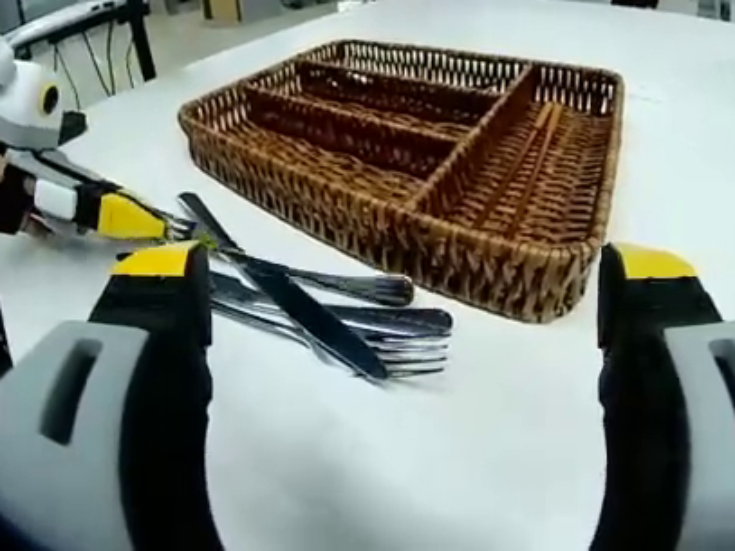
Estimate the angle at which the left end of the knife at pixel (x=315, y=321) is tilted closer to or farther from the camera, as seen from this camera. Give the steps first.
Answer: Ends: left (x=247, y=258); right (x=388, y=377)
Axis, right to left (right, down, forward): [-0.70, -0.47, 0.53]
Result: 36° farther
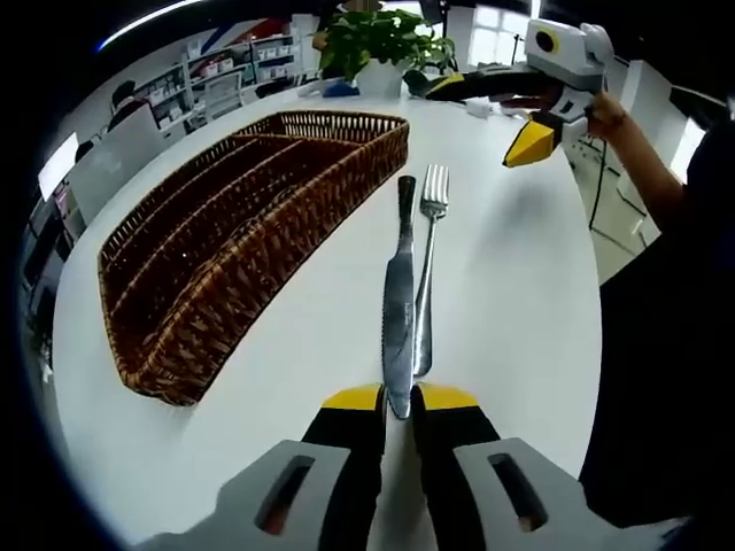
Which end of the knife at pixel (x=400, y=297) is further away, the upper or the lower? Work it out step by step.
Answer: Ends: upper (x=407, y=176); lower (x=392, y=418)
Axis, lower to upper (right, down, forward): [0.13, -0.78, 0.61]
Result: Upper
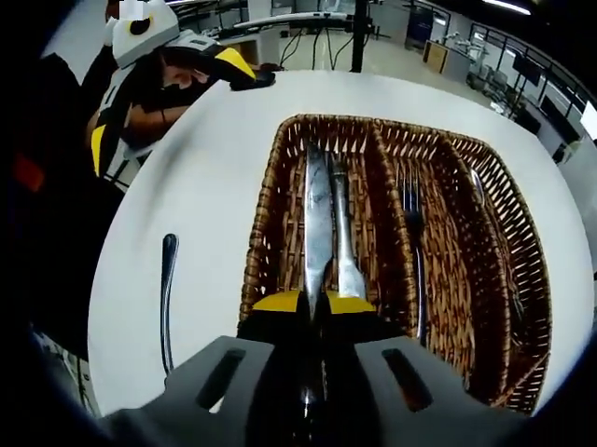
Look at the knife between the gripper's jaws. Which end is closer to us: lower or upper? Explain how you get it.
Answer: Ends: lower (x=314, y=320); upper (x=318, y=142)
Axis, upper to lower (right, down, forward): [-0.06, 0.91, -0.41]
Result: Lower
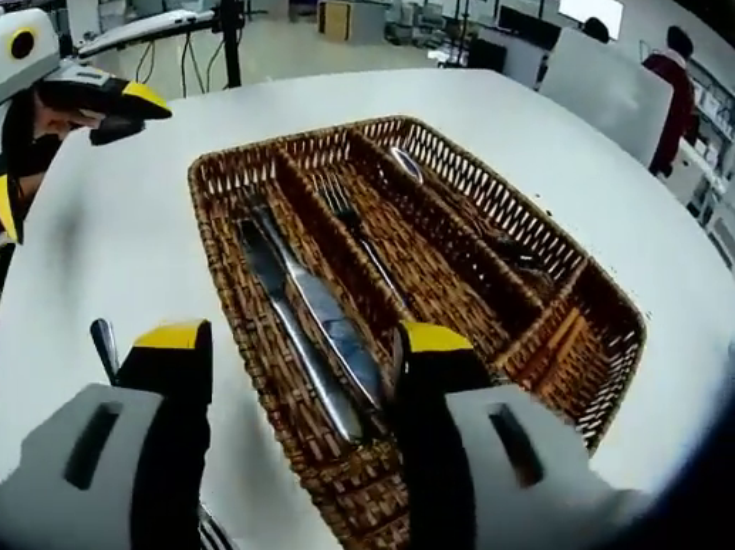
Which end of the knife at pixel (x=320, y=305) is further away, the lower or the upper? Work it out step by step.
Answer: Ends: upper (x=253, y=202); lower (x=389, y=404)
Axis, lower to upper (right, down, forward): [-0.59, -0.69, 0.42]
Result: Upper
